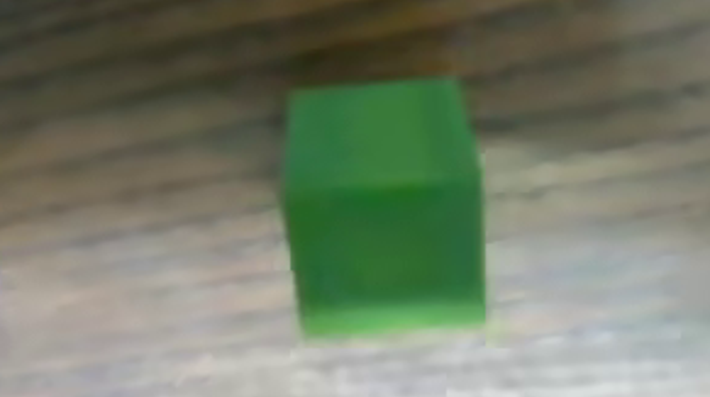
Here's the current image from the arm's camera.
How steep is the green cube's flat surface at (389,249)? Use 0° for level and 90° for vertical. 9°
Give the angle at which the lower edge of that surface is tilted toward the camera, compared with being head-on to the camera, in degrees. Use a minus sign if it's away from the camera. -30
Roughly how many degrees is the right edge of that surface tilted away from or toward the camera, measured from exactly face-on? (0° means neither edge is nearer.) 3° away
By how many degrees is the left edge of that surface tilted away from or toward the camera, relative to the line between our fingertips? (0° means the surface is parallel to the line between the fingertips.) 2° toward
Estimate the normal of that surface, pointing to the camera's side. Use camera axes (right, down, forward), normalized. x=0.00, y=0.45, z=-0.89
